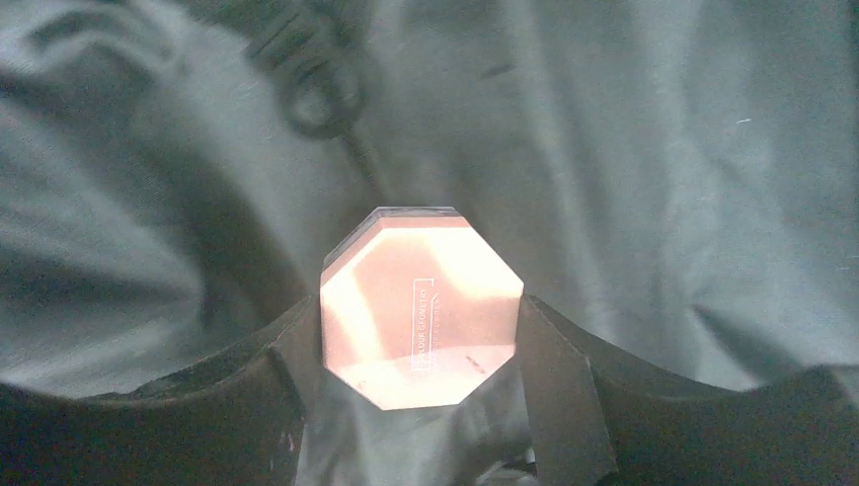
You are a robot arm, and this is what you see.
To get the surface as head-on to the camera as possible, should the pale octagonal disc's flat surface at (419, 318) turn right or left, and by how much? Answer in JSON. {"turn": "left", "degrees": 7}
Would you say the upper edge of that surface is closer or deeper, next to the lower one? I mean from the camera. closer
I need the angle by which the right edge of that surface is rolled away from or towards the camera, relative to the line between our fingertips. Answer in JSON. {"direction": "away", "degrees": 6}
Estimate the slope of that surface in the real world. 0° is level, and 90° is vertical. 3 deg
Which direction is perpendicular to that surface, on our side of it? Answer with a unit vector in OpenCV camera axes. x=0.13, y=0.29, z=-0.95
